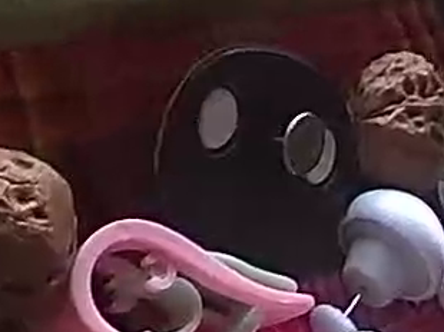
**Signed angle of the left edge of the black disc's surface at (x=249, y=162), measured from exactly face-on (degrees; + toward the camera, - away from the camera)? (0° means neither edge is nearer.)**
37

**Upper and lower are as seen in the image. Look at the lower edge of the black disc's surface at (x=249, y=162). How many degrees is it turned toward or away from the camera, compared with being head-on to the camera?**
4 deg away from the camera

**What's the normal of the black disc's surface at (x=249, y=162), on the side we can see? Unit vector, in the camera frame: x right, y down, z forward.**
x=0.57, y=0.06, z=-0.82

